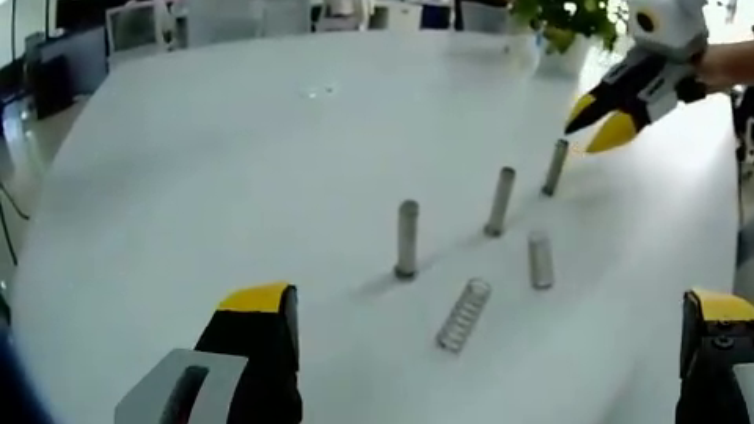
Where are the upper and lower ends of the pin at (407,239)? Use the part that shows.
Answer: (410,200) and (406,279)
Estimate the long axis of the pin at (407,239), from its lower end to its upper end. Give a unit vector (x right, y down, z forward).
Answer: [0.01, -0.78, -0.63]
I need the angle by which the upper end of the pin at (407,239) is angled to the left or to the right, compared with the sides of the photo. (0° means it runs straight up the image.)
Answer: right by 3°
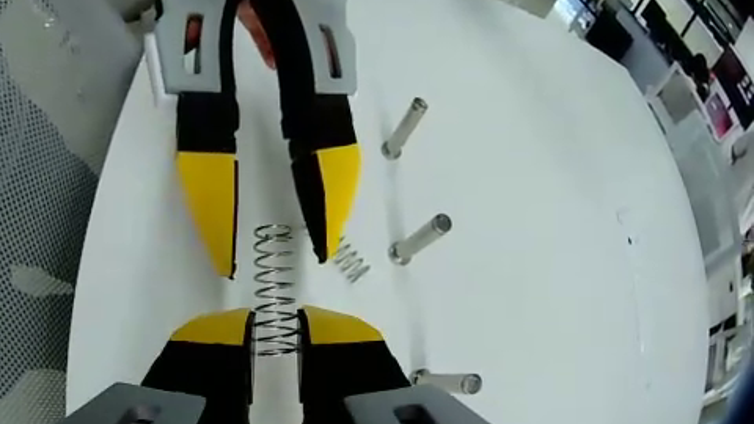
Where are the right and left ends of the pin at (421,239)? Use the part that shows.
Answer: (450,217) and (392,259)
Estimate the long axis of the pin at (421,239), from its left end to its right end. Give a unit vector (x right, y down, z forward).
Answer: [0.36, -0.39, -0.85]
